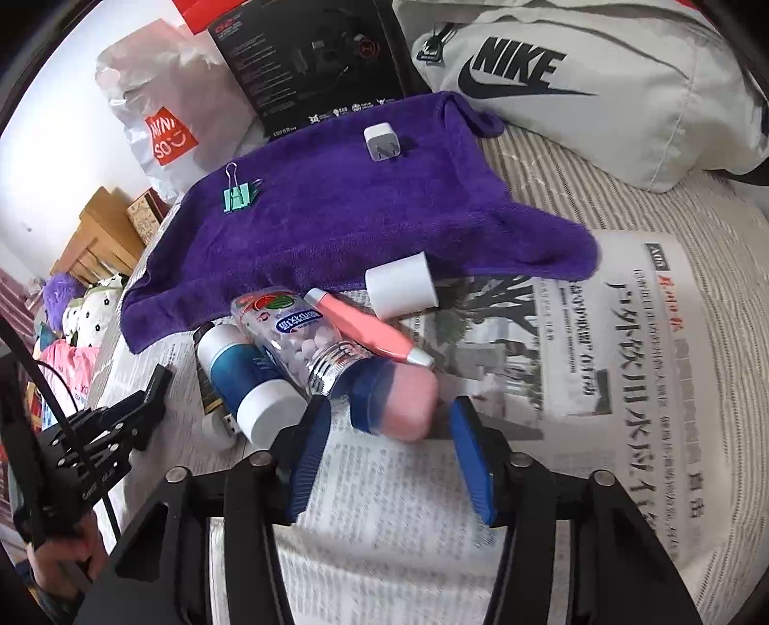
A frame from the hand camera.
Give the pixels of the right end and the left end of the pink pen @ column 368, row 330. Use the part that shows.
column 430, row 368 and column 306, row 292
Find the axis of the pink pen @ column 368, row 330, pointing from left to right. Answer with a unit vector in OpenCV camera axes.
(0.77, 0.43, -0.48)
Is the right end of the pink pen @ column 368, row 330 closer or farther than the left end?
Closer
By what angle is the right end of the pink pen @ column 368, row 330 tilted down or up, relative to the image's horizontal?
Down by 31°
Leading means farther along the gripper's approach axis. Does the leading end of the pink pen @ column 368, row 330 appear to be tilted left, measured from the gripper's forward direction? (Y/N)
Y
